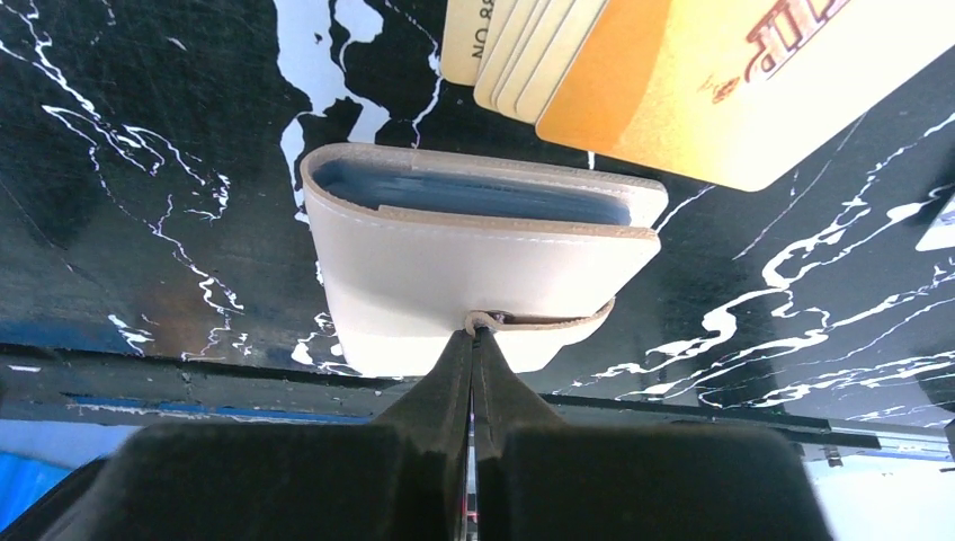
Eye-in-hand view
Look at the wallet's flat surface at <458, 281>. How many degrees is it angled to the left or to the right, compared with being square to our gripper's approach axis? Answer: 0°
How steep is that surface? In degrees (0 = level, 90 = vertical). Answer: 1°
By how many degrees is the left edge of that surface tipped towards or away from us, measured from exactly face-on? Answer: 1° away
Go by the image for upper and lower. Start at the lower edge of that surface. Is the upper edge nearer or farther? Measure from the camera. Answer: nearer
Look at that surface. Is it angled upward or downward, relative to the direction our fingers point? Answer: down
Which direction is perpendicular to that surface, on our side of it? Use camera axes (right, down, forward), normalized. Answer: [0.01, 0.86, -0.52]
